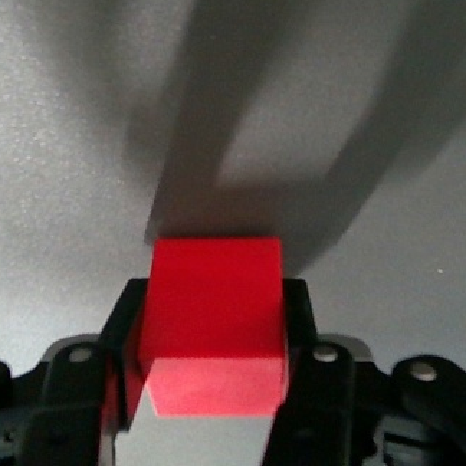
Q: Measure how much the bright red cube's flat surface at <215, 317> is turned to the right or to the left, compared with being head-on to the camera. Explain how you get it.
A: Normal (right, down, forward): [0.00, -0.64, -0.76]
Result: left by 2°
